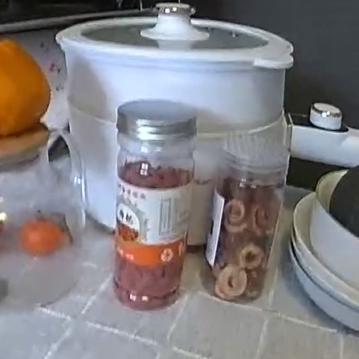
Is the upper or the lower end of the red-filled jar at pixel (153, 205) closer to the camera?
upper
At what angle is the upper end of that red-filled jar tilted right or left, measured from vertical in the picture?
right by 3°
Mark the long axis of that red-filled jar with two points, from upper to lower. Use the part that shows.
(154, 100) and (143, 309)
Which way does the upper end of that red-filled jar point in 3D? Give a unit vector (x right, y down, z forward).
(0.06, -0.94, -0.34)
